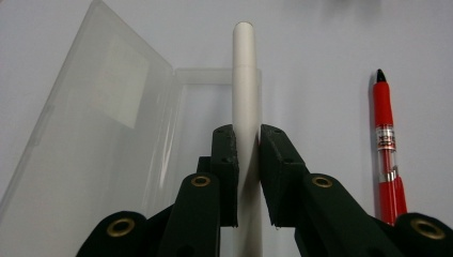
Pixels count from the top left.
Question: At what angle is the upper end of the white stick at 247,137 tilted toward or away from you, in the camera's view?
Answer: Away by 15°

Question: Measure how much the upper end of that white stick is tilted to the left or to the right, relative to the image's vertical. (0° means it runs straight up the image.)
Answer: Left by 2°

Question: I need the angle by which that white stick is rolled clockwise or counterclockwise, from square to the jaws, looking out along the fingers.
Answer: CCW by 1°

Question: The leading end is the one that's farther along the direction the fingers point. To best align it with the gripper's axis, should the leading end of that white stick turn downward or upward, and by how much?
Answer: Turn it down by 59°

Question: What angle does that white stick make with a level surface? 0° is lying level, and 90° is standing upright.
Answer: 11°

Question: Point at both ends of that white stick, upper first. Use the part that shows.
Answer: 243,22 and 251,256

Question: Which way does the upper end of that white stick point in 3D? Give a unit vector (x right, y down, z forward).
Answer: (-0.01, -0.97, 0.24)

